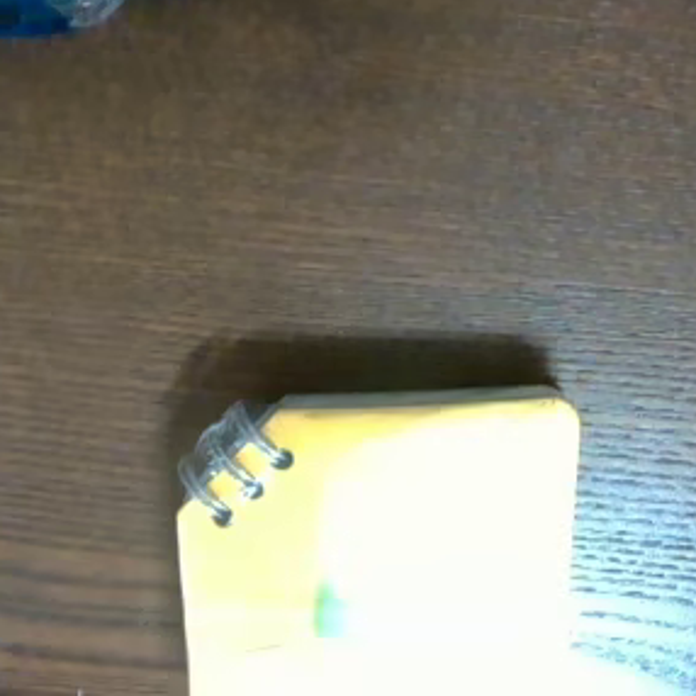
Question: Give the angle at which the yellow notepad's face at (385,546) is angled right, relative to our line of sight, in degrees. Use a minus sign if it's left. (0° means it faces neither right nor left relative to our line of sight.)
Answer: 6

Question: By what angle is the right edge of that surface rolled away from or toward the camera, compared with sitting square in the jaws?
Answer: away by 3°

